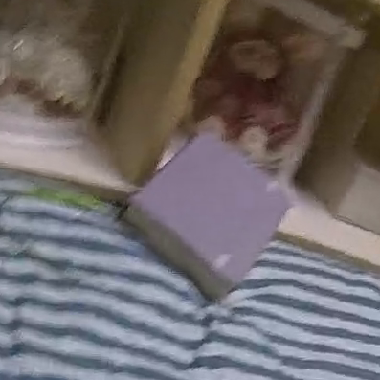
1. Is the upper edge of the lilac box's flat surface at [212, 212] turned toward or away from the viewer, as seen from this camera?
away from the viewer
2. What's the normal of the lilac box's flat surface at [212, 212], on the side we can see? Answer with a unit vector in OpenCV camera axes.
(0.45, -0.59, -0.66)
